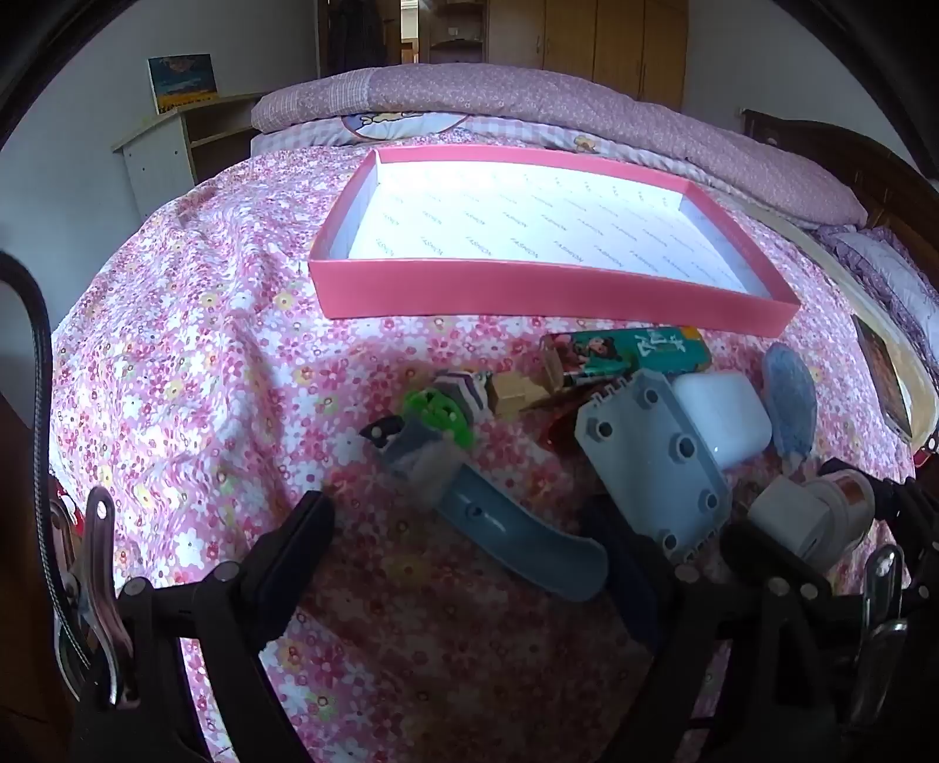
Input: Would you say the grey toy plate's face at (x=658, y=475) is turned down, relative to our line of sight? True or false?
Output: false
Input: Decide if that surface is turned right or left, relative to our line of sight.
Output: right
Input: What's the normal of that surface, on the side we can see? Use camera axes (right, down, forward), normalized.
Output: x=0.10, y=-0.42, z=-0.90
